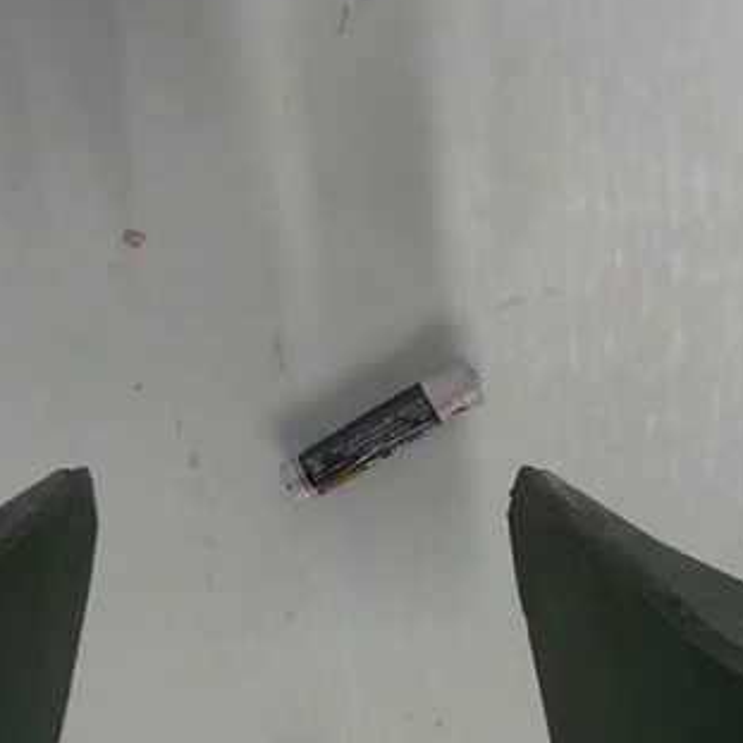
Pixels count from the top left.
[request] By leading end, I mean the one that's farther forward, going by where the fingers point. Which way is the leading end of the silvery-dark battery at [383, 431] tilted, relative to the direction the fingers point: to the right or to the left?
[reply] To the right
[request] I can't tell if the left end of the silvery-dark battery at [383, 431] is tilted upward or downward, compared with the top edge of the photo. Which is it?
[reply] Downward
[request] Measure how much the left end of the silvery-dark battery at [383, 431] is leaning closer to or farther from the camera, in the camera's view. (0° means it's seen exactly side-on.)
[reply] 6° farther from the camera
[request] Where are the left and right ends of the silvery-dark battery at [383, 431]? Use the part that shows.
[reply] [288, 487] and [478, 374]
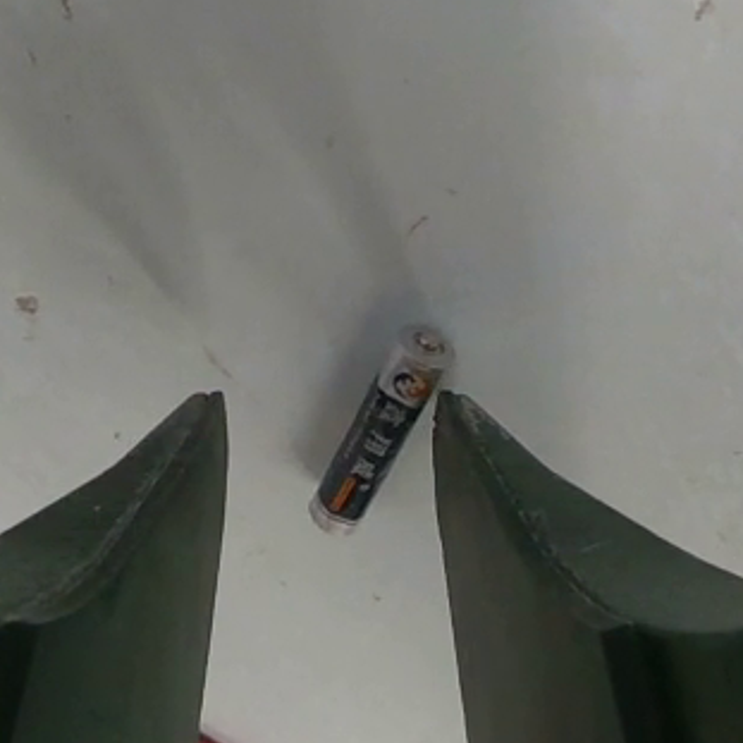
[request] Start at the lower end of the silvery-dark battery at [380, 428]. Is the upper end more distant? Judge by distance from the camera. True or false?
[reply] False
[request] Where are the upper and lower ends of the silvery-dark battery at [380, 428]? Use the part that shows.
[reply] [434, 329] and [325, 530]
